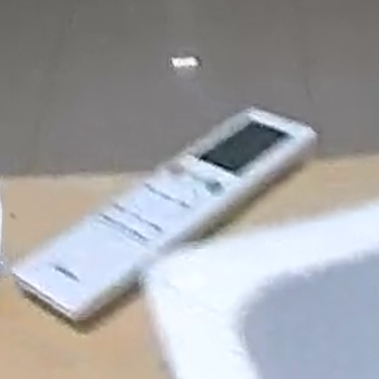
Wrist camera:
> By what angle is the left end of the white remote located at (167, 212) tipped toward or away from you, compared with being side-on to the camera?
toward me by 33 degrees
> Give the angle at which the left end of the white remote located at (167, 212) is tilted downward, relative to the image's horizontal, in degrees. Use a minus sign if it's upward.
36
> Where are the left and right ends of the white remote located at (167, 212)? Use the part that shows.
(33, 308) and (301, 114)
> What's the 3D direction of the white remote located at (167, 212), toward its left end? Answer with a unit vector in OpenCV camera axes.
(-0.67, 0.49, -0.56)
